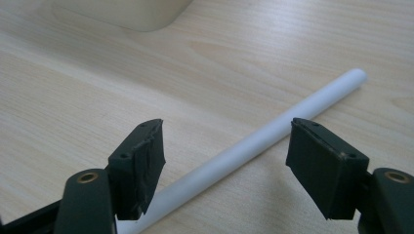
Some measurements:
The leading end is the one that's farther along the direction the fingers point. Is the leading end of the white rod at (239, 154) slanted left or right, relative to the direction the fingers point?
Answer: right
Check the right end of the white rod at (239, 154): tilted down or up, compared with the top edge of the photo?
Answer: up
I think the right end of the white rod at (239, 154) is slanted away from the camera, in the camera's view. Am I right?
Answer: yes
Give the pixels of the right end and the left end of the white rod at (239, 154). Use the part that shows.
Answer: (364, 72) and (118, 232)
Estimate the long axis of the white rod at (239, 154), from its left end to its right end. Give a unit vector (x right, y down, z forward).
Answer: x=0.84, y=-0.50, z=0.20
